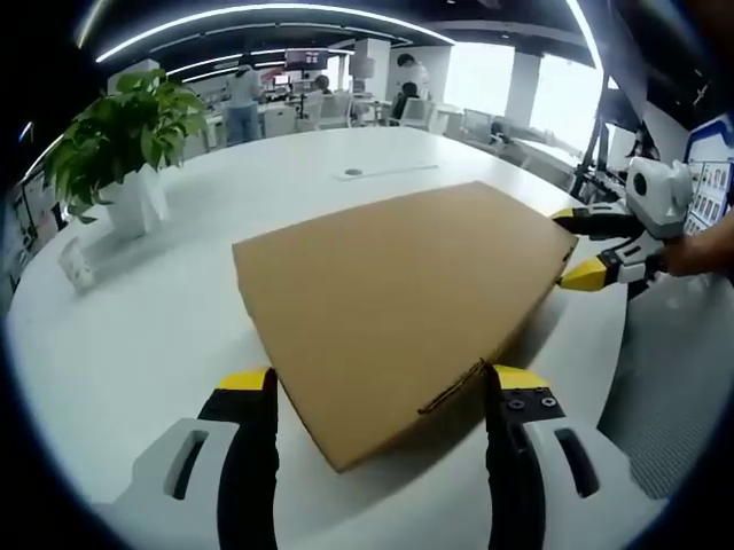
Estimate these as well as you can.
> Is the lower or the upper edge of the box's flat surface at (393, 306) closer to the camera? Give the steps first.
Normal (right, down, forward): (0.02, -0.75, -0.67)
Result: the lower edge
